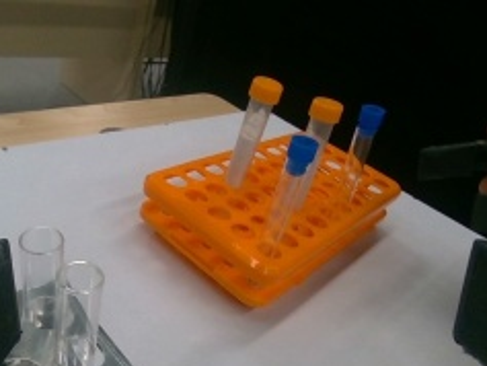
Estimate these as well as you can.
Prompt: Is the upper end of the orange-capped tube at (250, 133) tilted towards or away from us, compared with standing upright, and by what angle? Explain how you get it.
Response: Ends: upper (270, 77); lower (231, 186)
Axis, lower to upper (right, down, forward): x=0.31, y=-0.81, z=-0.49
Up: x=0.31, y=-0.83, z=-0.46
Result: 2 degrees towards

